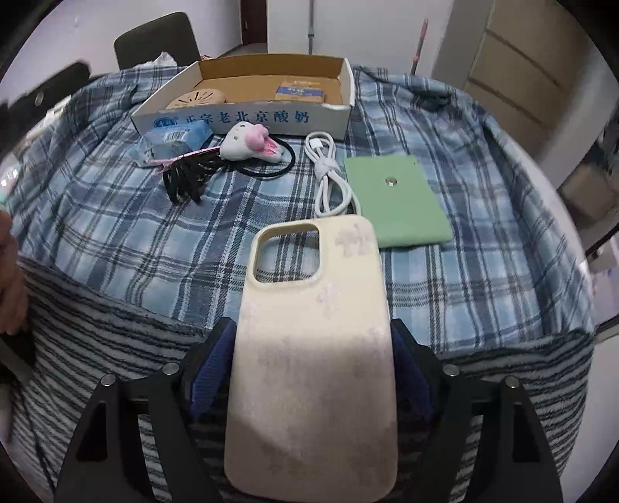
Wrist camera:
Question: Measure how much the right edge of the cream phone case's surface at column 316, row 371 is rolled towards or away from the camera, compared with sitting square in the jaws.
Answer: towards by 9°

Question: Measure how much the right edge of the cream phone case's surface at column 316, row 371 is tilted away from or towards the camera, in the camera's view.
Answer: towards by 7°

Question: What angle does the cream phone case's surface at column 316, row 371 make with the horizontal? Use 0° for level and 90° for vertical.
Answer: 15°

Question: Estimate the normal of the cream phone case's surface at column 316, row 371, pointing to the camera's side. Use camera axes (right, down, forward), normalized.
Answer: x=-0.15, y=-0.59, z=-0.80

